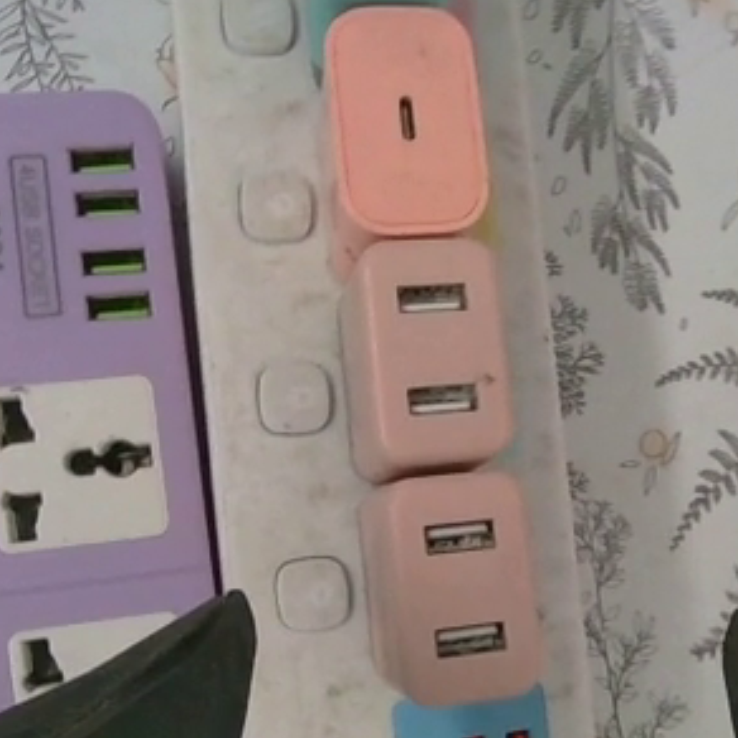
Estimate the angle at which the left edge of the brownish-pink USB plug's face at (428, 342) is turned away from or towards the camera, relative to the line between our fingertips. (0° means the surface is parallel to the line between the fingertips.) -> 11° towards the camera
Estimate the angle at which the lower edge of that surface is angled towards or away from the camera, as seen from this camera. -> 13° towards the camera
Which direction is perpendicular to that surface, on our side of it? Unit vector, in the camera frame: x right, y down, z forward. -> [0.06, -0.20, -0.98]
